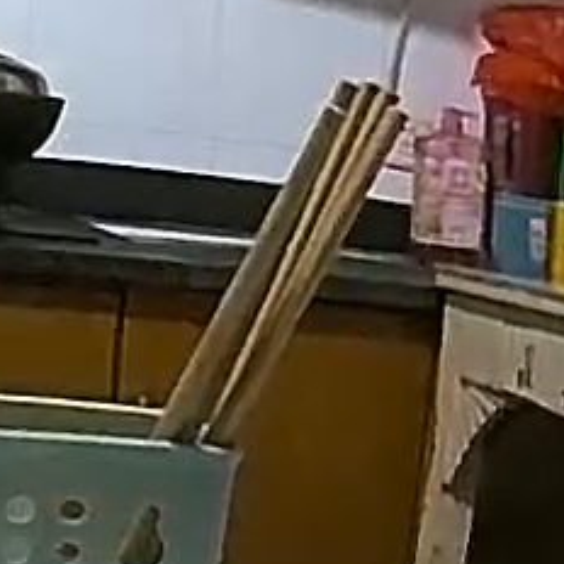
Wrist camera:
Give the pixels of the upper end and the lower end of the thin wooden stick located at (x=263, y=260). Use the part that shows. (x=350, y=79) and (x=171, y=441)
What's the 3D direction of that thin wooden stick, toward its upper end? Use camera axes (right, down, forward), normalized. (0.46, -0.88, 0.06)
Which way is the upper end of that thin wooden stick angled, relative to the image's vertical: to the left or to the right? to the right
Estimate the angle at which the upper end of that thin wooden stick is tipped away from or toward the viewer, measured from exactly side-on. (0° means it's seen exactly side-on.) away from the viewer by 4°
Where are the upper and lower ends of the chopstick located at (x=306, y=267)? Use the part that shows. (x=388, y=90) and (x=220, y=443)
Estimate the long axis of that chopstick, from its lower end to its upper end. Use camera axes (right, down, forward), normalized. (0.45, -0.89, 0.00)
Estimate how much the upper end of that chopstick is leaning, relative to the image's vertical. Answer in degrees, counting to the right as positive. 26
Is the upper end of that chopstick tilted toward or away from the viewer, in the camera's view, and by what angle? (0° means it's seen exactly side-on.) away from the viewer by 1°
